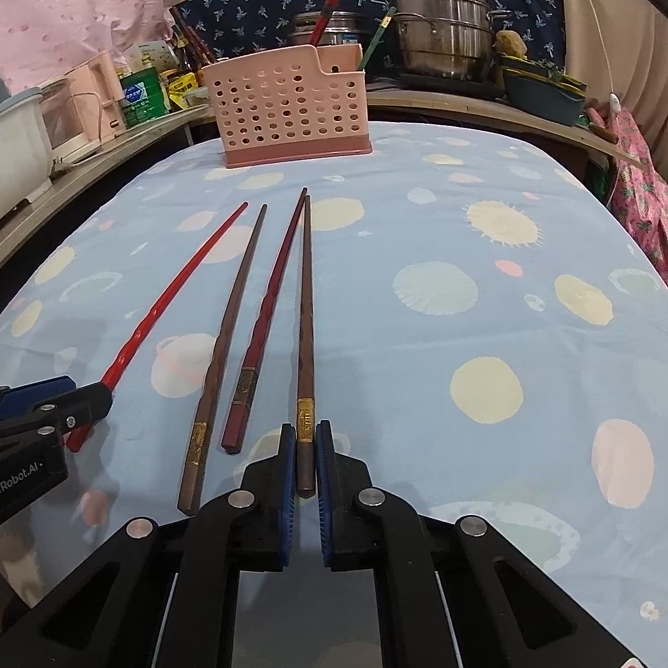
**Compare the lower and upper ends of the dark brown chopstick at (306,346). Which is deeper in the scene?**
Upper

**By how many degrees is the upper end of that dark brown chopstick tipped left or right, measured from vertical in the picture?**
Right by 1 degree

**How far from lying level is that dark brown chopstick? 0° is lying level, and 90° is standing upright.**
2 degrees

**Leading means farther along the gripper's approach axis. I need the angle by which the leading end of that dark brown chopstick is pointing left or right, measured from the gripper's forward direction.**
0 degrees

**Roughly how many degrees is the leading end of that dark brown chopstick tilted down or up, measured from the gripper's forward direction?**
Up by 35 degrees

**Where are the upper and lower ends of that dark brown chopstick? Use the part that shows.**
(307,195) and (304,498)

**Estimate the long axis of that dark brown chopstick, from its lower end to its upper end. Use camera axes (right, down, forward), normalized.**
(-0.05, -0.72, 0.69)

